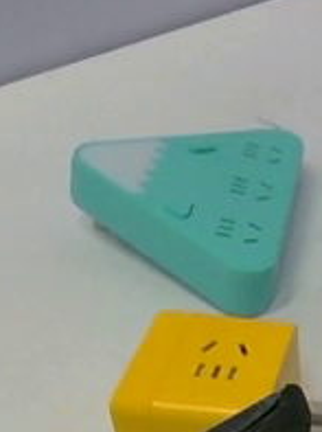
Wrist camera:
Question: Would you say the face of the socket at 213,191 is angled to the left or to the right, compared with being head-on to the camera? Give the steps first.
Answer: Normal (right, down, forward): (0.08, -0.80, -0.59)
Result: Right.

